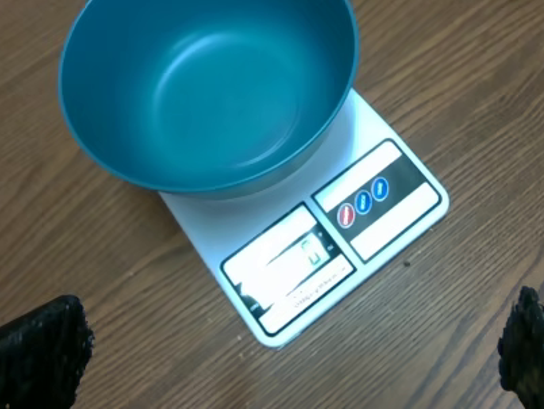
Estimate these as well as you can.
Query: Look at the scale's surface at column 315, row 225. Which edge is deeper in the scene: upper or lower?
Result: The upper edge.
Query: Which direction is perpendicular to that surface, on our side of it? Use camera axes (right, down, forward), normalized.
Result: (-0.10, -0.22, -0.97)
